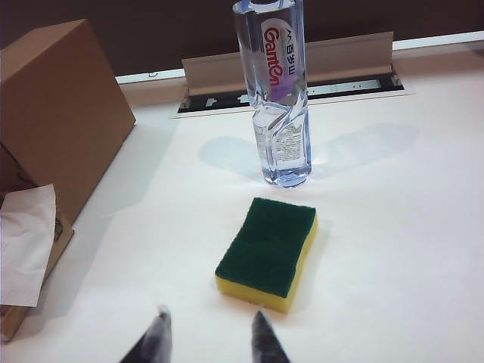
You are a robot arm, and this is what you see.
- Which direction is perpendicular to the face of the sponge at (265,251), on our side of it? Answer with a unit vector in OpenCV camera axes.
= (-0.17, -0.72, -0.67)
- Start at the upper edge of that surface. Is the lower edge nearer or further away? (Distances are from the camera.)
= Nearer
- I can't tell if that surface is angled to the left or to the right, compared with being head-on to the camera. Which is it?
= Left
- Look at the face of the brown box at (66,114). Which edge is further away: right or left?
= Right
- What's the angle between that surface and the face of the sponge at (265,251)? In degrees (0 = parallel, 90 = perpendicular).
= 88 degrees
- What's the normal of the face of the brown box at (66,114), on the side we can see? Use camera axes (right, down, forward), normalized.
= (0.97, -0.07, -0.23)
